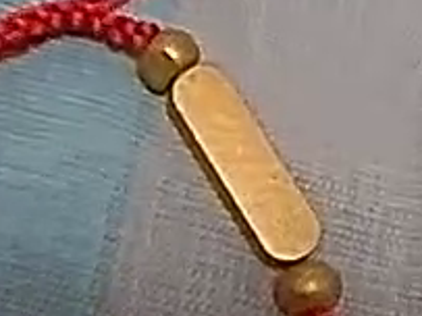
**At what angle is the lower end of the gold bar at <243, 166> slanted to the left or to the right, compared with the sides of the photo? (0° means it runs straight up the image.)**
to the right by 32 degrees

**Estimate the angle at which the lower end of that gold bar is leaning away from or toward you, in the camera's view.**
toward me by 10 degrees

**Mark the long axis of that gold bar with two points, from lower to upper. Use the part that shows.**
<304, 261> and <184, 71>

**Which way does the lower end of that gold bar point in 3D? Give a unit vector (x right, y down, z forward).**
(0.51, 0.84, -0.19)

